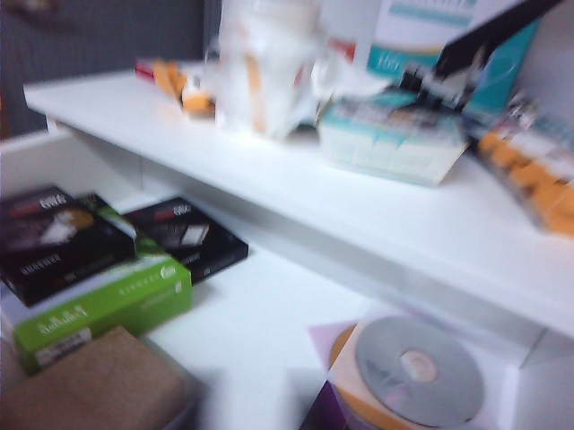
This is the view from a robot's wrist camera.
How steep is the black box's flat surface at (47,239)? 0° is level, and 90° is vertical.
1°
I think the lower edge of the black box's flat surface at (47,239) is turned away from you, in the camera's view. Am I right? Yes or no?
no
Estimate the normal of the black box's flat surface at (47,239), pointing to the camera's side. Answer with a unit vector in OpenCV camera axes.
[0.12, -0.83, -0.54]
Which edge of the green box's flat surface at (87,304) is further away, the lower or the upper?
upper
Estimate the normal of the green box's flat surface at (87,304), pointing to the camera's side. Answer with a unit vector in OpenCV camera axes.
[0.14, -0.82, -0.56]
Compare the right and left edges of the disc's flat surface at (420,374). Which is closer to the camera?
left
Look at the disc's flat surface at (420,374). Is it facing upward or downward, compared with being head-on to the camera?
up
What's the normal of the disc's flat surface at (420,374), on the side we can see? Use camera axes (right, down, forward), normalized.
[0.12, -0.83, -0.55]
